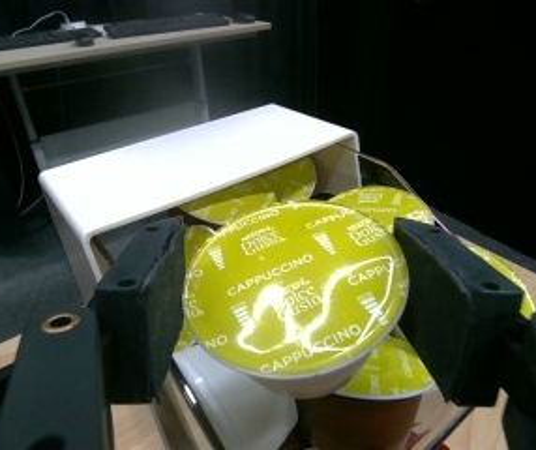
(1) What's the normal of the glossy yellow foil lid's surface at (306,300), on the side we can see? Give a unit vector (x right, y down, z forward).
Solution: x=-0.16, y=-0.66, z=-0.73
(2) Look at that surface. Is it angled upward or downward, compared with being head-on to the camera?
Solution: Upward.
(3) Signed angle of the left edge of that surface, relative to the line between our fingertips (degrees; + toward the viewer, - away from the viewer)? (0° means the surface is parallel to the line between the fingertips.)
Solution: -11
